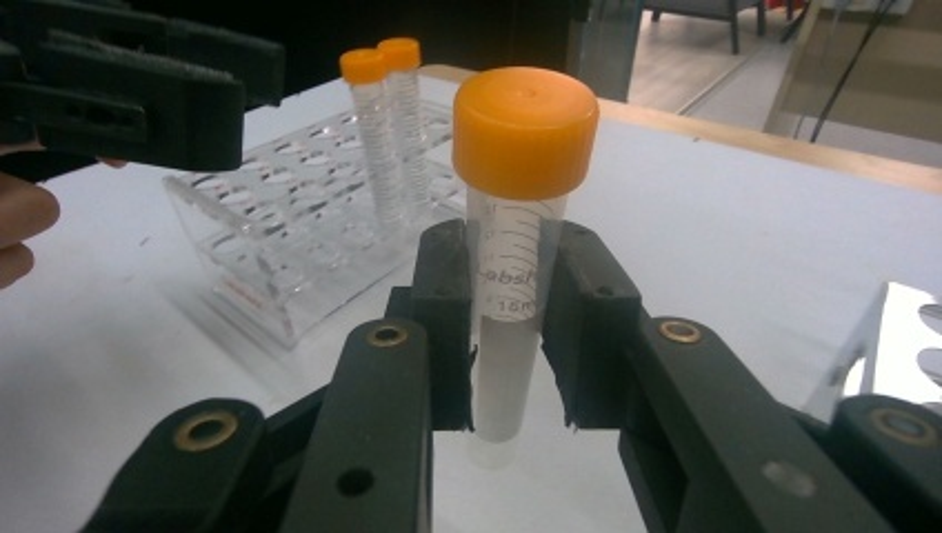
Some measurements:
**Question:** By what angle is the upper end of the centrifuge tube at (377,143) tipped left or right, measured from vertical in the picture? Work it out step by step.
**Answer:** Ends: upper (360,49); lower (393,228)
Result: left by 10 degrees

